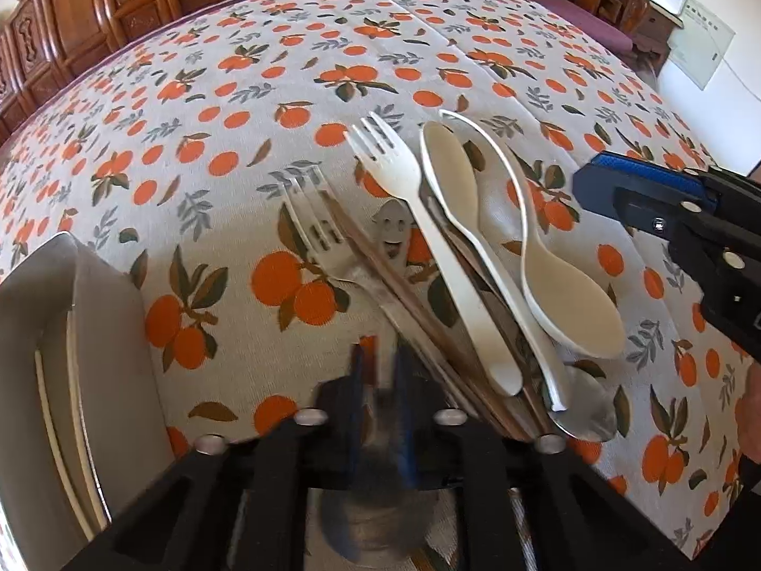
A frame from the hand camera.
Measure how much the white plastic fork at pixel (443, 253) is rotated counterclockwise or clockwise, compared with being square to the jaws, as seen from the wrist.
28° CCW
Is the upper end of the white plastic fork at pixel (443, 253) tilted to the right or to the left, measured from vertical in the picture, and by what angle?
28° left
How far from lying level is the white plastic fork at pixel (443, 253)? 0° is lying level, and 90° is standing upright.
0°
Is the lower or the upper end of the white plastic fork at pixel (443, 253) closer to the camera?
Lower
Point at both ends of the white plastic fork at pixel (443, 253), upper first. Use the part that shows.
(363, 117) and (513, 395)
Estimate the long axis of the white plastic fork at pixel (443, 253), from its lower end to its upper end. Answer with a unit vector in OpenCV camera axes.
(-0.38, -0.86, 0.35)
